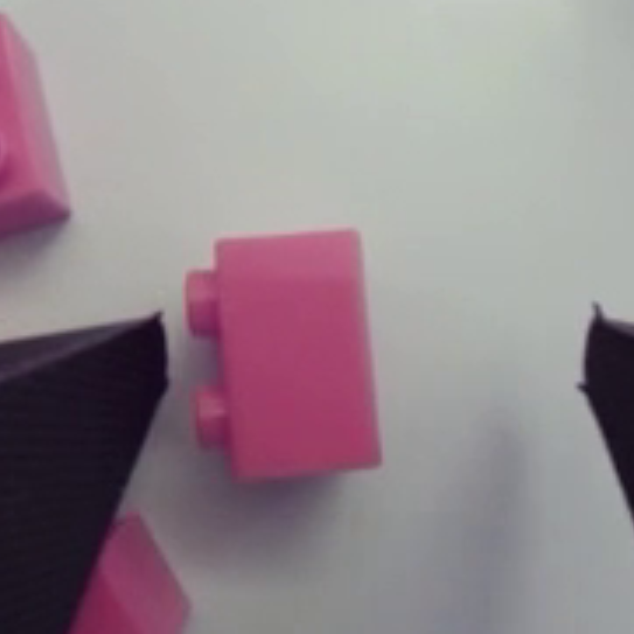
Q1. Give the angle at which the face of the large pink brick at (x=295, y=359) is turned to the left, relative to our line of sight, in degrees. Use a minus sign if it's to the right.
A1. 0

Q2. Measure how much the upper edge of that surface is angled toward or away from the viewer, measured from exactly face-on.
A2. 0°

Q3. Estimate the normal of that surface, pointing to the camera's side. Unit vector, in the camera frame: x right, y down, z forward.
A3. (0.02, -0.05, -1.00)

